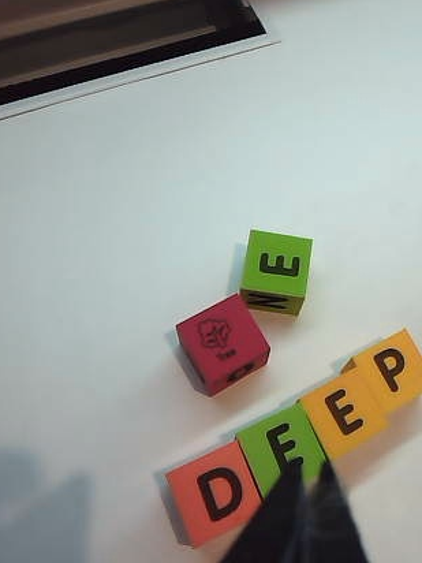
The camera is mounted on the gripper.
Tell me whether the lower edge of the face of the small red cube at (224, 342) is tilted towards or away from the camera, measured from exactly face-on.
towards
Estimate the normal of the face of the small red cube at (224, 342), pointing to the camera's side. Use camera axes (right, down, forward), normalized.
[-0.03, -0.32, -0.95]
